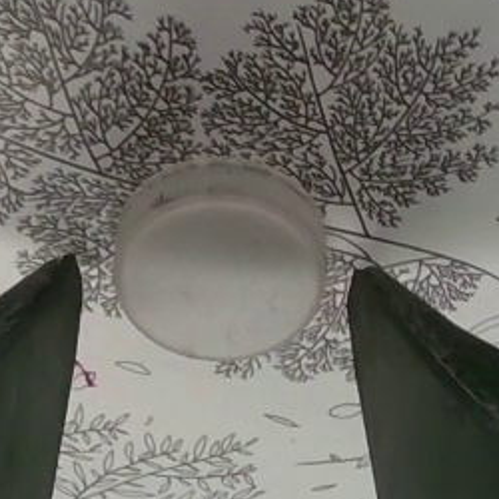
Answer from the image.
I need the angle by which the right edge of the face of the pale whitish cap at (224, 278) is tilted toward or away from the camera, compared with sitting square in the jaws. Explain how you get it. Normal (right, down, forward): x=0.03, y=0.54, z=-0.84
Line between the fingertips: x=1.00, y=0.00, z=0.03
Result: 0 degrees.
